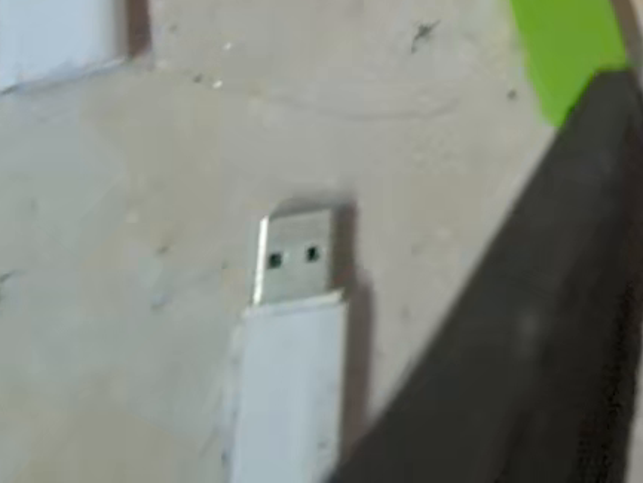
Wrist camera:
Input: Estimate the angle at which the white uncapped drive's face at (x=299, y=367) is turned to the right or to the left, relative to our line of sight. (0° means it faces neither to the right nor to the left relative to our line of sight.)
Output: 7° to the left
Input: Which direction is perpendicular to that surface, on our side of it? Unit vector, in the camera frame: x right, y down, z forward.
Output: x=-0.11, y=-0.02, z=-0.99
